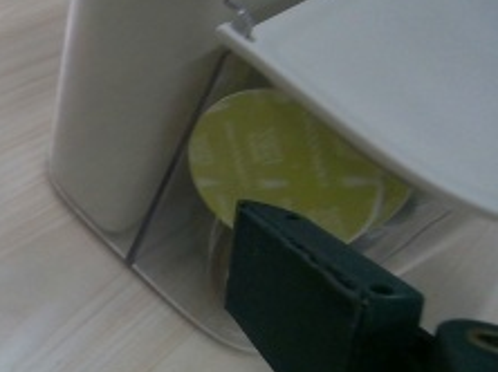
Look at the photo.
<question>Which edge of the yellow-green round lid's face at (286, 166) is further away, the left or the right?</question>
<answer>Left.</answer>
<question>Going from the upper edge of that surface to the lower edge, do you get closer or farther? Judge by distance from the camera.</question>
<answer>Farther.</answer>
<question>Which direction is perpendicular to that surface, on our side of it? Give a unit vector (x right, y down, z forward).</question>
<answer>x=-0.42, y=0.50, z=-0.76</answer>
